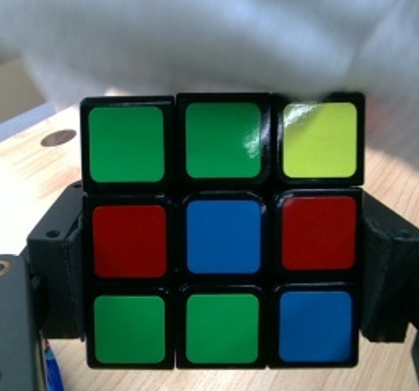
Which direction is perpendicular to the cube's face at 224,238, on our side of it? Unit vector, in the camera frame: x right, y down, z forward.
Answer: [0.02, 0.16, -0.99]
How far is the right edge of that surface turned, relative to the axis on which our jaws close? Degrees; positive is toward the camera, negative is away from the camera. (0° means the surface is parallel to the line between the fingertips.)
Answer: 5
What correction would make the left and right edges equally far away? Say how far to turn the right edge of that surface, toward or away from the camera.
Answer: Turn it 3 degrees toward the camera.
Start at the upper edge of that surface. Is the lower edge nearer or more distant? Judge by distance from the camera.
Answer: More distant.
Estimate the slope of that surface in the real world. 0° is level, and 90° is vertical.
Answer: 64 degrees.
